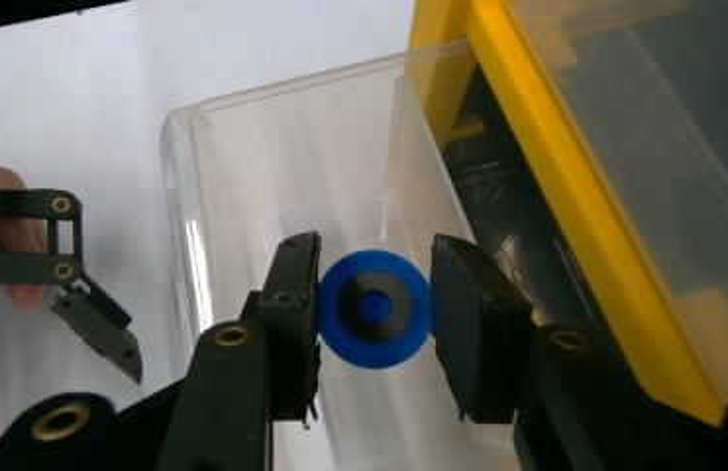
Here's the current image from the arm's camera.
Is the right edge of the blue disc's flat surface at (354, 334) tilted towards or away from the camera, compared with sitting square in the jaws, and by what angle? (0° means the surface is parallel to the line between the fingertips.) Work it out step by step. Normal (right, down, forward): x=0.09, y=-0.25, z=-0.96
Line between the fingertips: x=1.00, y=0.01, z=0.08
Result: 0°.
